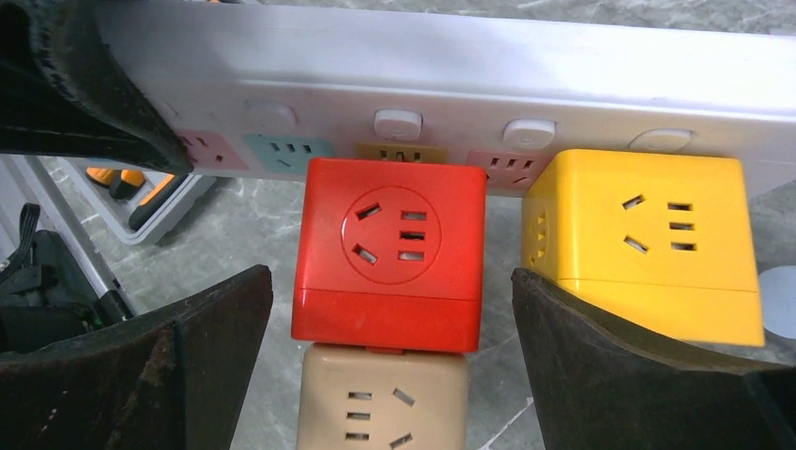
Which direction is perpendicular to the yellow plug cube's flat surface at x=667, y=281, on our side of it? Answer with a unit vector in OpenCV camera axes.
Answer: [-0.05, -0.22, -0.97]
